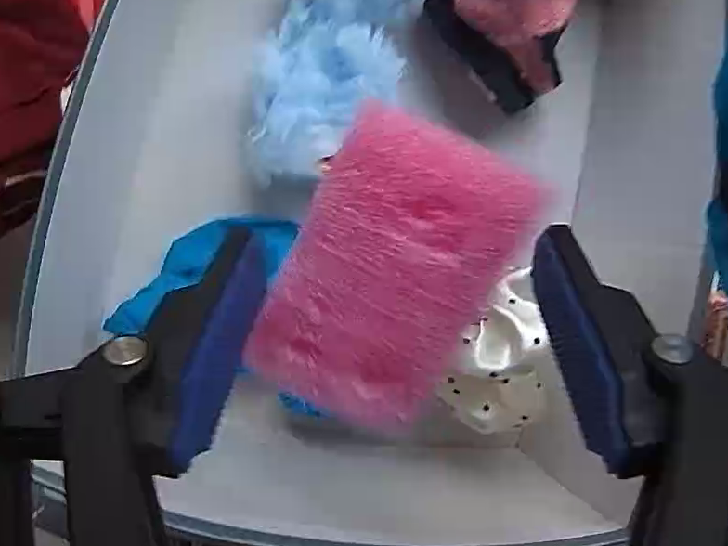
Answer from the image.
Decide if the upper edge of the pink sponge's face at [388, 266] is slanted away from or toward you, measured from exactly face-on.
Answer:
toward
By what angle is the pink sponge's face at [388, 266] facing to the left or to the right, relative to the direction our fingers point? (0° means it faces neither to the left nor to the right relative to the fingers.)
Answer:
left by 2 deg
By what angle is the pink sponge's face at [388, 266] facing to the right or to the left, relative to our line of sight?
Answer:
left by 2 deg
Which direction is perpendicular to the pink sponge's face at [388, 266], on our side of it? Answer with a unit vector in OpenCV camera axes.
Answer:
[-0.08, 0.30, -0.95]
